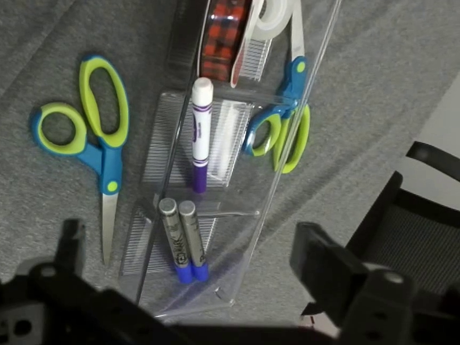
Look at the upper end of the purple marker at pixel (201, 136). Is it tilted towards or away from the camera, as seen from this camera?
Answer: Towards the camera.
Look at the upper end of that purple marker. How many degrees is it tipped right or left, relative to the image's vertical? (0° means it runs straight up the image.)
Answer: 2° right.
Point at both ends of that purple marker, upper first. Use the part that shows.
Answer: (203, 77) and (199, 193)
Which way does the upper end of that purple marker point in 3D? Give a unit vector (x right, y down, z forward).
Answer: (0.07, -0.58, -0.81)
